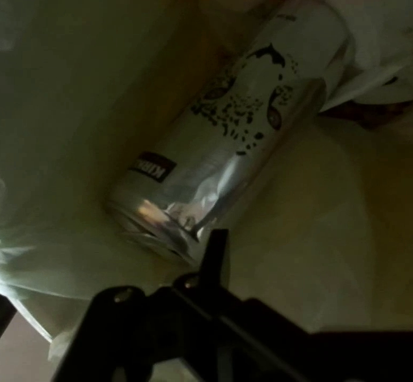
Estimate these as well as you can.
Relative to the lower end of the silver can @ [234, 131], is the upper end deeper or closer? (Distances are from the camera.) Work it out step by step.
Ends: upper [337, 15]; lower [135, 241]
Axis, lower to upper (right, down, forward): [0.63, -0.74, 0.25]
Result: deeper
